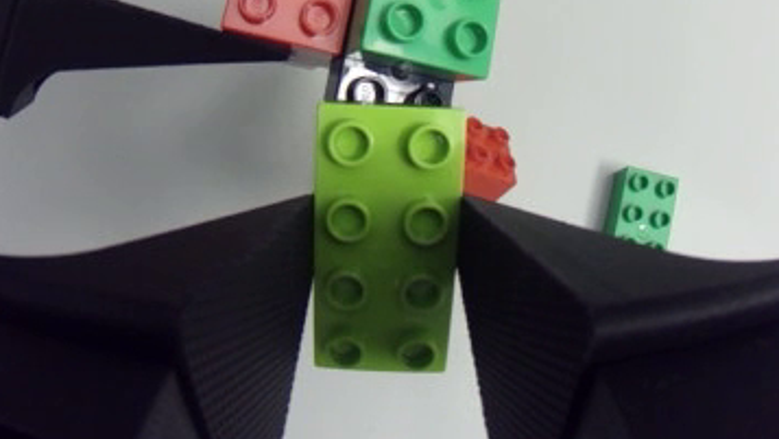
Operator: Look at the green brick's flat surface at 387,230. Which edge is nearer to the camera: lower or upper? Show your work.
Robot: Normal (right, down, forward): [-0.02, 0.22, -0.97]
Result: upper
